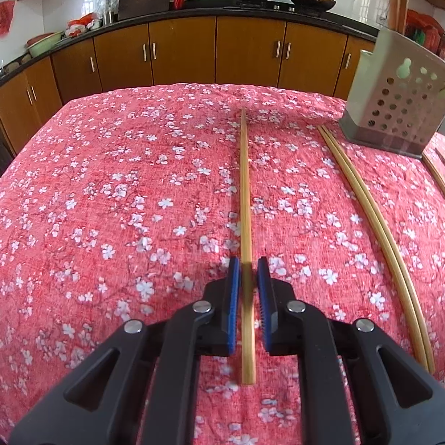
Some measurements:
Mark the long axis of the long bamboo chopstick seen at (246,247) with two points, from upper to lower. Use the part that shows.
(243,109) and (249,384)
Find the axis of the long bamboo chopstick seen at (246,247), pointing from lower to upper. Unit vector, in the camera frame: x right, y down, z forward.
[0.05, -0.81, 0.58]
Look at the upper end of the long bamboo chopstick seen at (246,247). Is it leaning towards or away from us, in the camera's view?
away from us
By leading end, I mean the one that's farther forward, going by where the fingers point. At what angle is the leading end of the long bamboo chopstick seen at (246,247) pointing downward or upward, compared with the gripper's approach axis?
upward by 36 deg
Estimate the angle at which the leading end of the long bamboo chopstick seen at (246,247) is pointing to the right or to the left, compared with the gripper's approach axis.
to the left by 1 deg
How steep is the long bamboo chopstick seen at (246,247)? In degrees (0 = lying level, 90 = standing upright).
0 deg
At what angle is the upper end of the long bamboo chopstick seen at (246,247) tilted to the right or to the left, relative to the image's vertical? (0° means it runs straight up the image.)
to the left by 1 deg
